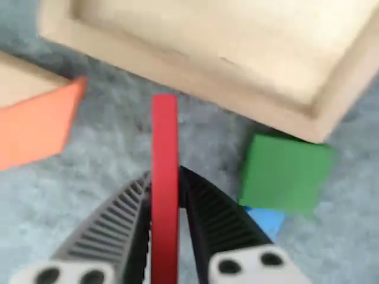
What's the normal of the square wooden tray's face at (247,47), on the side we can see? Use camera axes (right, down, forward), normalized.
x=0.04, y=0.48, z=-0.87

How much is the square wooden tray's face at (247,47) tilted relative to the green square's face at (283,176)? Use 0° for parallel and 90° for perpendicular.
8°

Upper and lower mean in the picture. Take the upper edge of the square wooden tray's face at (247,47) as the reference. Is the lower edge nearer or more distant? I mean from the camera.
more distant

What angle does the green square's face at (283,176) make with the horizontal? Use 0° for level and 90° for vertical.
8°

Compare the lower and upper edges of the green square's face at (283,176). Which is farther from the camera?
the lower edge

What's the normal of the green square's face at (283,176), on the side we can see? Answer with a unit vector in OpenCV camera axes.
x=0.01, y=0.36, z=-0.93

